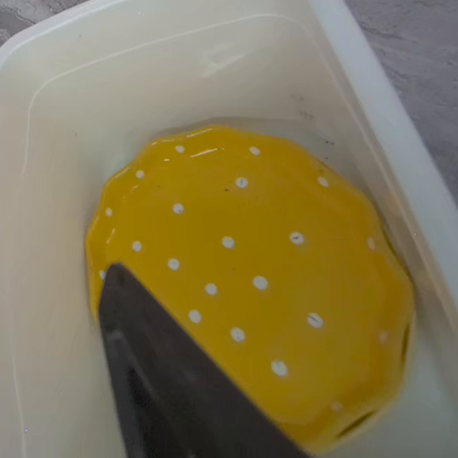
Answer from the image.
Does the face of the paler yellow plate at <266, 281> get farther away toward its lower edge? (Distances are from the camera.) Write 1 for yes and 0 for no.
0

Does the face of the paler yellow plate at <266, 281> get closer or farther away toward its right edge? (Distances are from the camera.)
Closer.

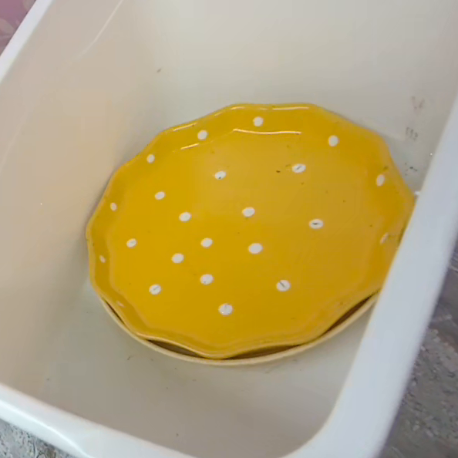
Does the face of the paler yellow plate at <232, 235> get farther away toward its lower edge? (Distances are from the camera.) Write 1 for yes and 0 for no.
0

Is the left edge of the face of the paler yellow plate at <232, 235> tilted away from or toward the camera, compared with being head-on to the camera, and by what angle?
Away by 8°.

